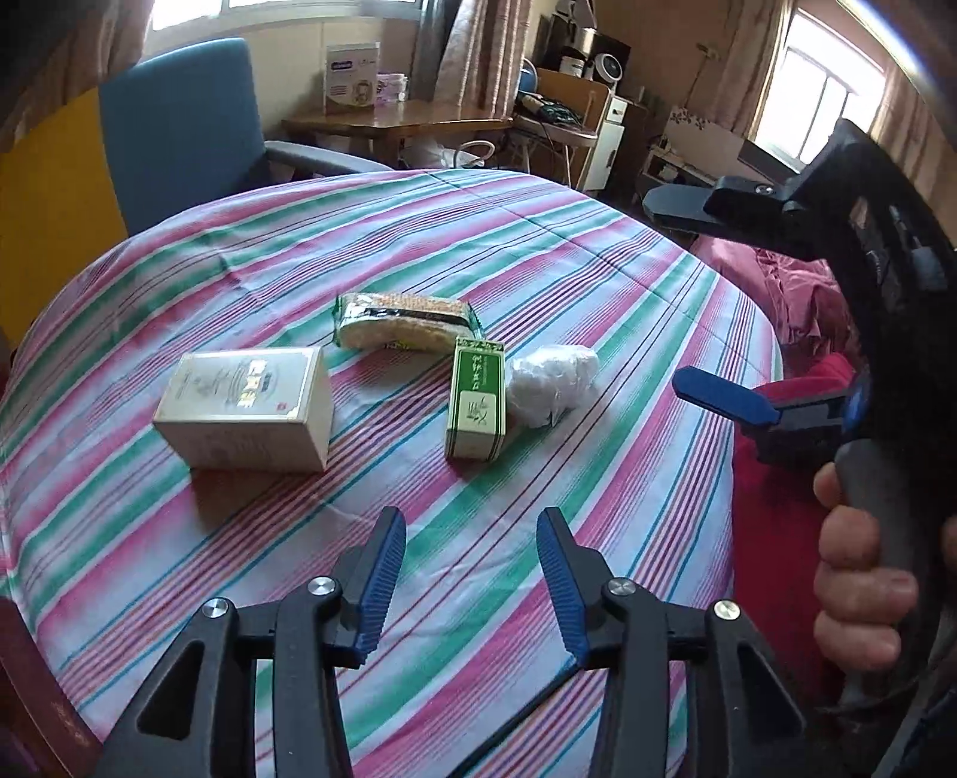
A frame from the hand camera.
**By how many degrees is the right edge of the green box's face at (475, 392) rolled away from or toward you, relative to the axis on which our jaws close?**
away from me by 6 deg

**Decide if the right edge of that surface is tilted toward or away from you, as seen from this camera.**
away from me

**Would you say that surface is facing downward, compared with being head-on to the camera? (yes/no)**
no

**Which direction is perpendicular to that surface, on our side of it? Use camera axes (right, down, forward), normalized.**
[0.14, -0.63, -0.77]

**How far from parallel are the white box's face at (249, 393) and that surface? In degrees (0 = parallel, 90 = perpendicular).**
1 deg

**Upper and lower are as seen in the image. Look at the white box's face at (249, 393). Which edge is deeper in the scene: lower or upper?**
the upper edge

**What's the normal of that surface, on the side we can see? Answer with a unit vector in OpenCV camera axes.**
[0.15, -0.63, -0.76]

